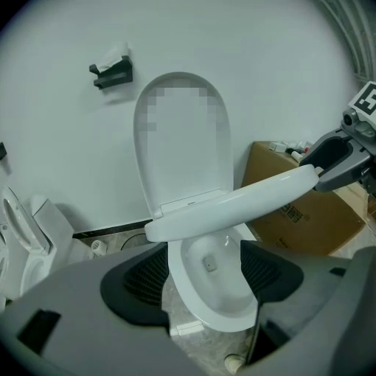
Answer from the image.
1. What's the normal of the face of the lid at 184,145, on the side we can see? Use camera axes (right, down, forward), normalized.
(0.29, 0.41, -0.87)
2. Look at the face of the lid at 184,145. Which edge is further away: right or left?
right
